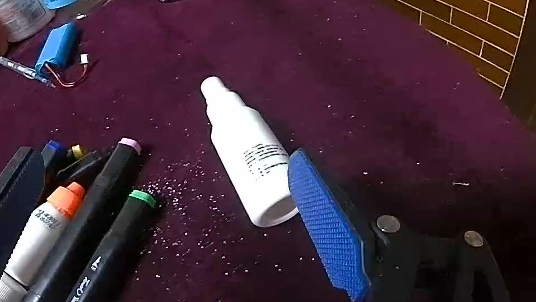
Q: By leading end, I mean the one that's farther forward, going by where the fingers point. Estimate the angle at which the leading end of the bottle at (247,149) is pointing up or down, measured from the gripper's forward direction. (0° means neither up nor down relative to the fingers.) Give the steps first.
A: Ends: upper (211,76); lower (281,222)
Axis, lower to upper (right, down, forward): [-0.38, -0.69, 0.62]
Fingers: [-0.28, -0.49, 0.82]
Result: Up by 15°.
